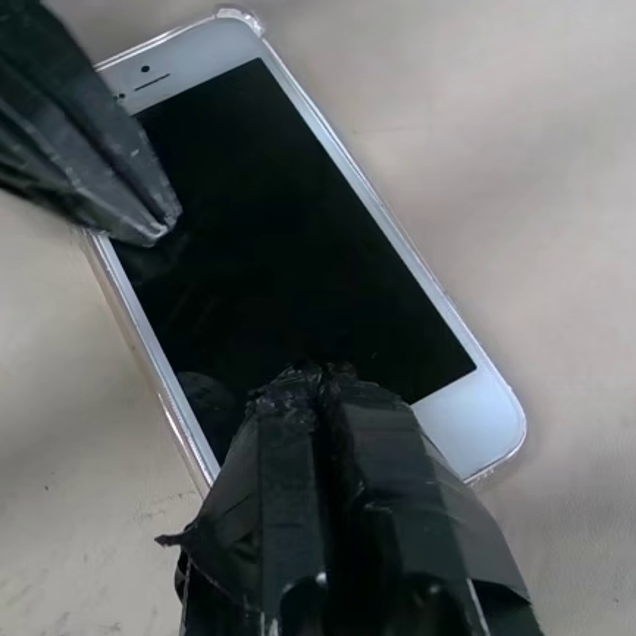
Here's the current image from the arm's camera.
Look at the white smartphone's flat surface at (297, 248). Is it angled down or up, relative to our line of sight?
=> Up
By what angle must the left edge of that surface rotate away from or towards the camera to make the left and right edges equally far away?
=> Turn it 3 degrees away from the camera
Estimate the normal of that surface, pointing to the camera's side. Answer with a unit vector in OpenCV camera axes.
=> (0.07, -0.38, -0.92)
